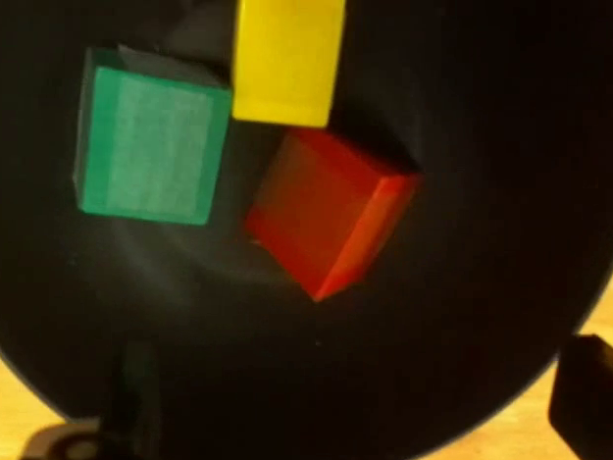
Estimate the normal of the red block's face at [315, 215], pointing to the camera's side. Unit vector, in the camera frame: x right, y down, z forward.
x=-0.66, y=0.04, z=-0.75
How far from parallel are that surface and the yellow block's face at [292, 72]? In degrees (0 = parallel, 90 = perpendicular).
50°
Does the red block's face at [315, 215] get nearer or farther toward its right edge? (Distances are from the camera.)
Nearer
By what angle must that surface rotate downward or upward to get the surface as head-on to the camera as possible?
Turn it up by 2°
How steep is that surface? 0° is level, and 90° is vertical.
46°
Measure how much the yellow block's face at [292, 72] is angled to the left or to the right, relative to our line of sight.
Right by 5°
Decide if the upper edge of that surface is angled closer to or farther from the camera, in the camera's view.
Closer
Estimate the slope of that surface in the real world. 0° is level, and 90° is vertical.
4°
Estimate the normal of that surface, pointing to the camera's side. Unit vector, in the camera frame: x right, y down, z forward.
x=0.09, y=0.35, z=-0.93
